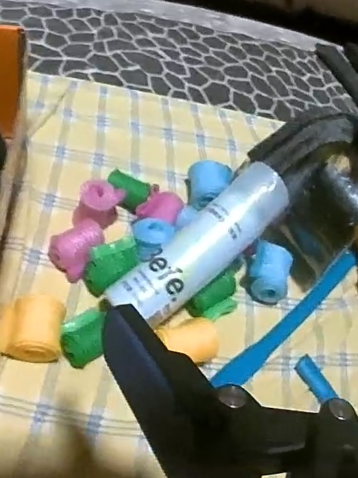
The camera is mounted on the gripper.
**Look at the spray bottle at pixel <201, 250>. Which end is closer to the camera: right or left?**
The left end.

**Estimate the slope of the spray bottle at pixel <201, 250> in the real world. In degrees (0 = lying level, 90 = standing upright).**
24°.

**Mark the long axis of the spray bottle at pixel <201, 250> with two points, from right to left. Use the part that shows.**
<277, 172> and <117, 322>

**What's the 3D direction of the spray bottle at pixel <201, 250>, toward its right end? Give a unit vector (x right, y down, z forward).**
x=0.74, y=-0.63, z=0.25

